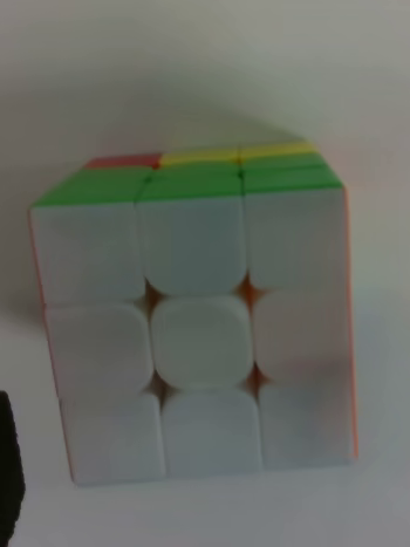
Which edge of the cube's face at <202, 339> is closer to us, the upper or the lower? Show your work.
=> Normal (right, down, forward): x=-0.06, y=0.27, z=-0.96
Result: Upper.
